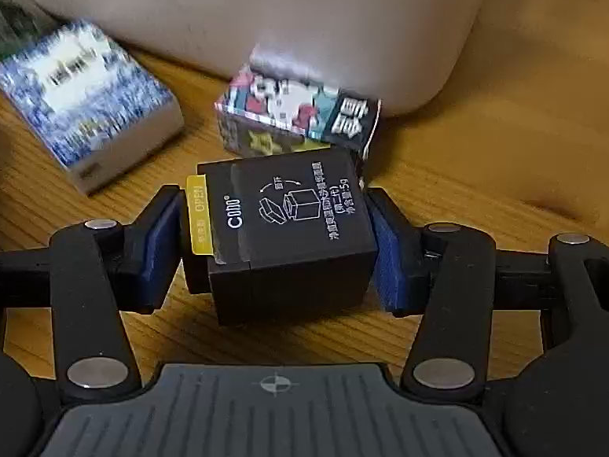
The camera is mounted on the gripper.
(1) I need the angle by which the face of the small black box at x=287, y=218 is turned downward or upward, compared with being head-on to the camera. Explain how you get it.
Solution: Normal (right, down, forward): [0.03, -0.49, -0.87]
Result: 30° upward
